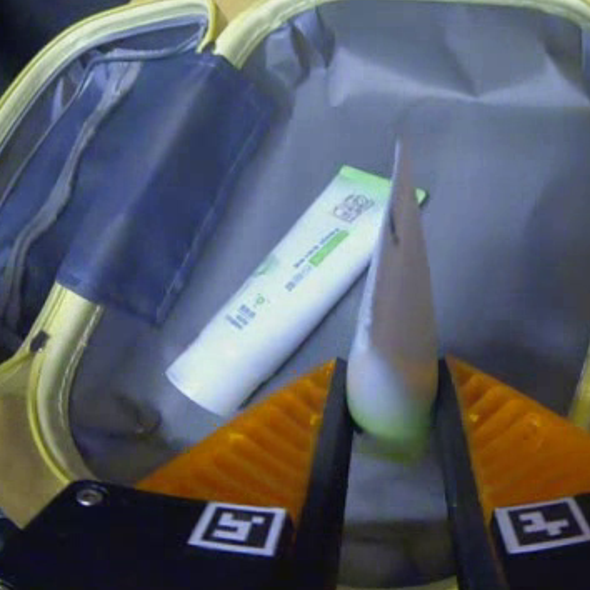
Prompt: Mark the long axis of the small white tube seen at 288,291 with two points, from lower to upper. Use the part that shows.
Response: 199,404 and 377,175

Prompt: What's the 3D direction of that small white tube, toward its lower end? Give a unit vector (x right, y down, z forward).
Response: (-0.56, 0.83, 0.00)

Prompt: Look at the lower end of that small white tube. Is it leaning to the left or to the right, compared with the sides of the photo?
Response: left

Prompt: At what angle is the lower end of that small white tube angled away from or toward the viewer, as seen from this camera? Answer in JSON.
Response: {"direction": "none", "degrees": 0}

